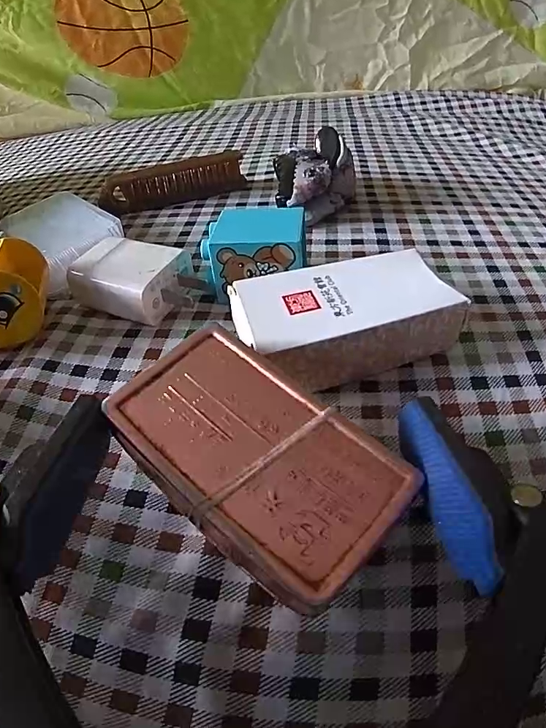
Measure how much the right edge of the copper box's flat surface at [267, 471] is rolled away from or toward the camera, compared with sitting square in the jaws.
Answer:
1° toward the camera
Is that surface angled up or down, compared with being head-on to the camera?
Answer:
Up
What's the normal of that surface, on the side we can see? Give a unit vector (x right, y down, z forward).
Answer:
[0.02, -0.59, -0.80]
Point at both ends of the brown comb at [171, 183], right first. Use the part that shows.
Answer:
[245, 168] and [98, 201]
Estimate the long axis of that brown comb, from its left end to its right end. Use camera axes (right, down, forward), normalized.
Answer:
[0.96, -0.26, 0.14]
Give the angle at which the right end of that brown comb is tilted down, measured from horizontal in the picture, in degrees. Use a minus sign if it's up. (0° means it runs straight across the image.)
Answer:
-13
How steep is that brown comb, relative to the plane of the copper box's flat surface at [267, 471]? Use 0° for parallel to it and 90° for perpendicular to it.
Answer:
3°
